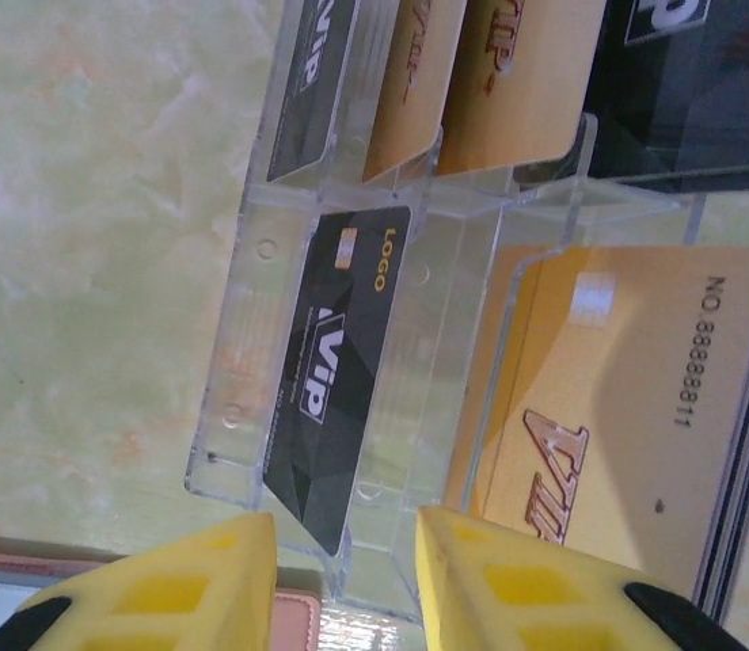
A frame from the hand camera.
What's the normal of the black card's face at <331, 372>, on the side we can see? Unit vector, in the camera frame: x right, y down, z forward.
x=-0.81, y=-0.16, z=-0.56
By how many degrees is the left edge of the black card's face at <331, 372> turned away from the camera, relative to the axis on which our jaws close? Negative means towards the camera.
57
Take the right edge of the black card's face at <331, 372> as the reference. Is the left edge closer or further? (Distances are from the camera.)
Further.
